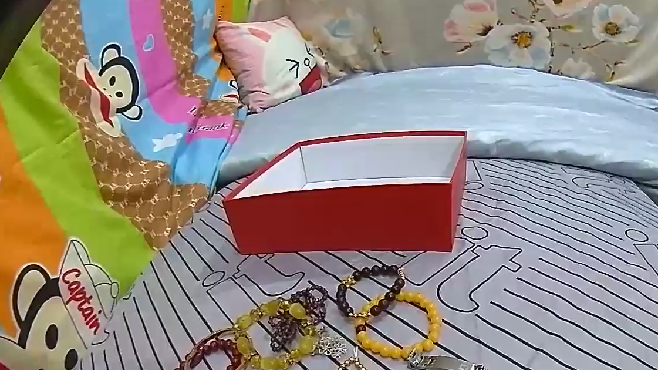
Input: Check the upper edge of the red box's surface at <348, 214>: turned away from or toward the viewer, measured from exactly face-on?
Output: toward
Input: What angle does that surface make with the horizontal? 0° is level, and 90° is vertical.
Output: 90°
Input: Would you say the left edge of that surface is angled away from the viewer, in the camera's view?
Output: yep
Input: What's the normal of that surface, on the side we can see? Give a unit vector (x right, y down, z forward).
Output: [-0.35, 0.41, -0.84]
